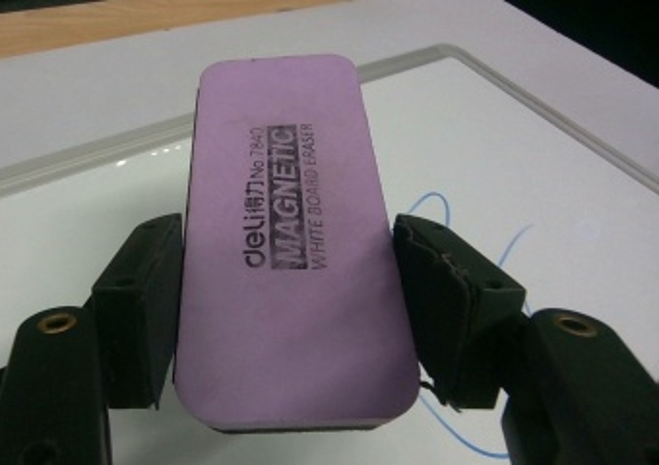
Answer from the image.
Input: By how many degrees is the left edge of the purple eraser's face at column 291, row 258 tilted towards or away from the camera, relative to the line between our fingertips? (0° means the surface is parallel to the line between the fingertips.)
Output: 1 degree away from the camera
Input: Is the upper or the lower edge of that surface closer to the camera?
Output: the lower edge
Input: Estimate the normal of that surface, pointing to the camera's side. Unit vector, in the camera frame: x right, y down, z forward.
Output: x=0.15, y=-0.47, z=-0.87
